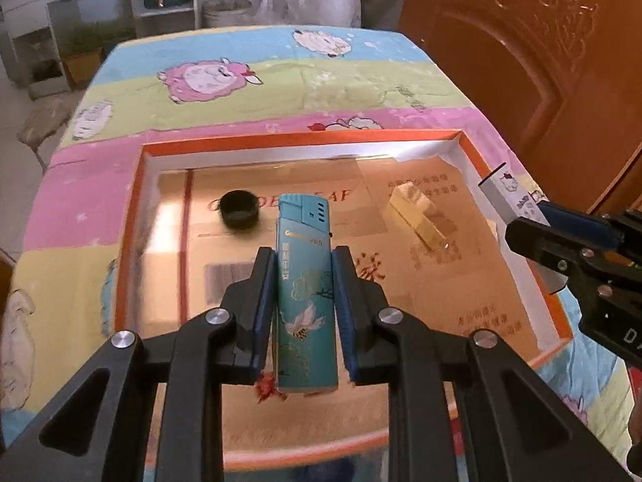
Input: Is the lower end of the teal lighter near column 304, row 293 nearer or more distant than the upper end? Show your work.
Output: Ends: lower column 306, row 392; upper column 302, row 193
Axis, upper to lower (right, down, forward): (0.04, 0.92, -0.39)
Result: Nearer
